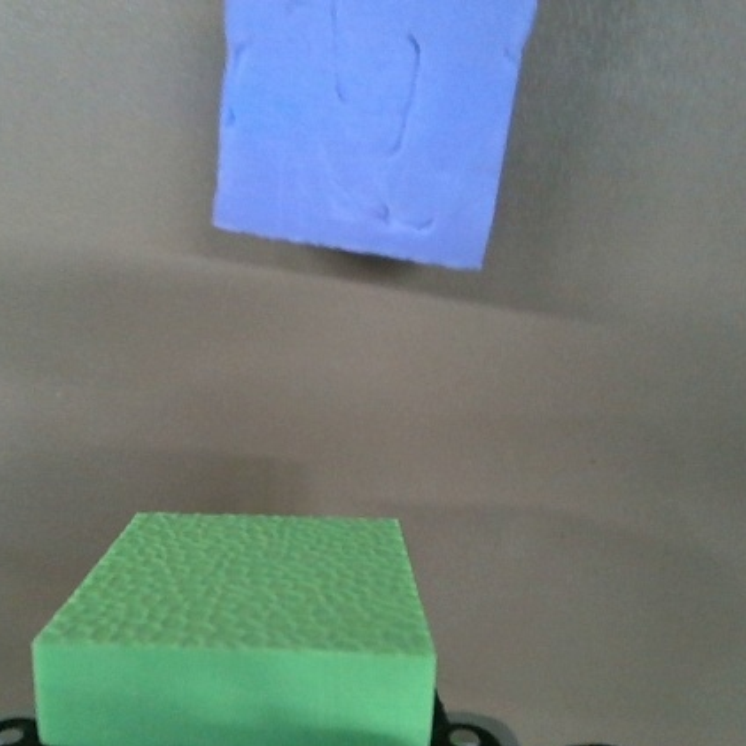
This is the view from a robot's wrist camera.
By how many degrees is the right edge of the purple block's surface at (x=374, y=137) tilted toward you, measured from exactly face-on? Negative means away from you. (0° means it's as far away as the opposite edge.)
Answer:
0
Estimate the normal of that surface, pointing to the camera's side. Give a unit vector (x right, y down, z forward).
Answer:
[-0.01, 0.30, -0.96]
